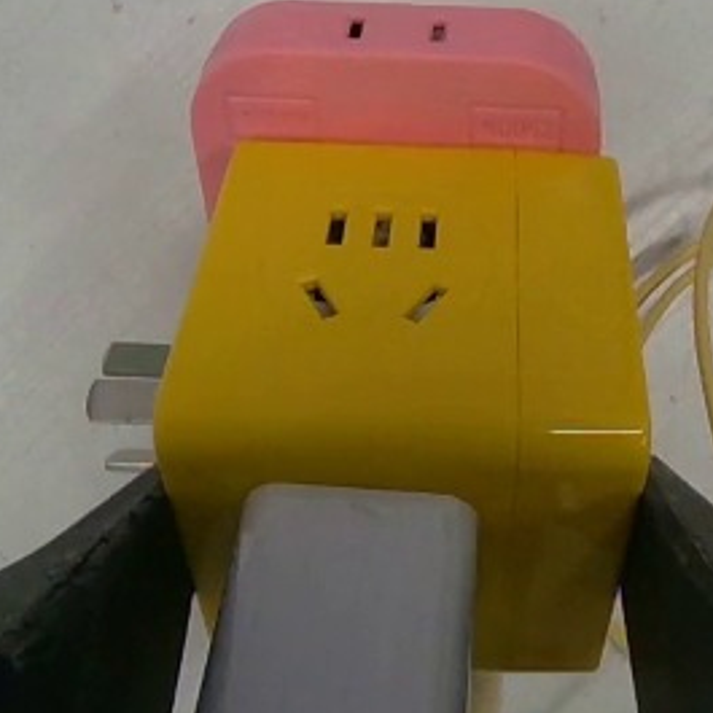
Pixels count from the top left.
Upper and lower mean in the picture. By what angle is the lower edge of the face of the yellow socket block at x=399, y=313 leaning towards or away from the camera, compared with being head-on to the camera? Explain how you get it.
Normal (right, down, forward): x=-0.05, y=-0.66, z=-0.75
Result: towards by 44°
